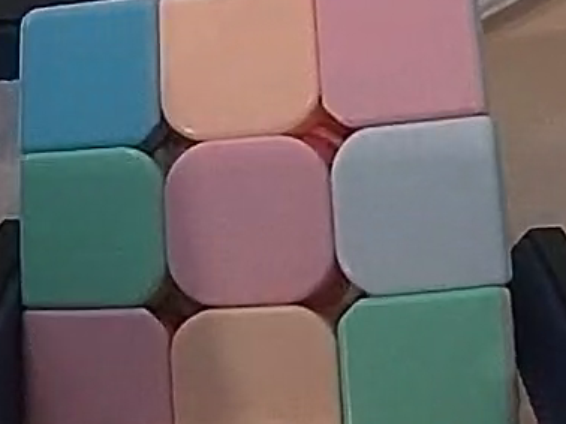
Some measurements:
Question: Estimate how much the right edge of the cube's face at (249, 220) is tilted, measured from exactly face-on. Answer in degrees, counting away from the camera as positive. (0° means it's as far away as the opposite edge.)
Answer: -6

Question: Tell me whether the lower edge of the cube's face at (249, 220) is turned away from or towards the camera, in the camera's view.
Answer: Towards.

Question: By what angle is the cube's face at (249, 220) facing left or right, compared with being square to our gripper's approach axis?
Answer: Left by 7 degrees.

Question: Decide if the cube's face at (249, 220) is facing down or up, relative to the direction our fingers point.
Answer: Up.

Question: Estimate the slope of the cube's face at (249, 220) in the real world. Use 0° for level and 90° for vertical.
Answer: 18 degrees.

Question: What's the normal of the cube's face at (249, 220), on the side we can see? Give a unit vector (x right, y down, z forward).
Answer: [-0.07, -0.26, -0.96]

